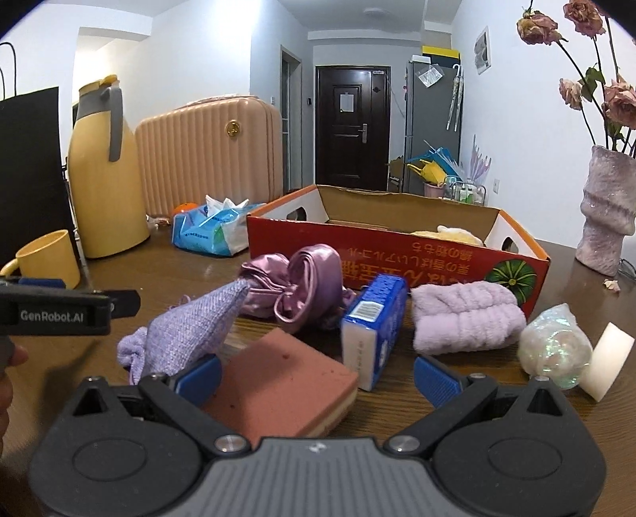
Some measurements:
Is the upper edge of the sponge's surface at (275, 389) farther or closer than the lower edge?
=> Farther
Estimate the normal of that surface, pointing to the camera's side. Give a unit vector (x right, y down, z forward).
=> x=0.00, y=-0.89, z=-0.45
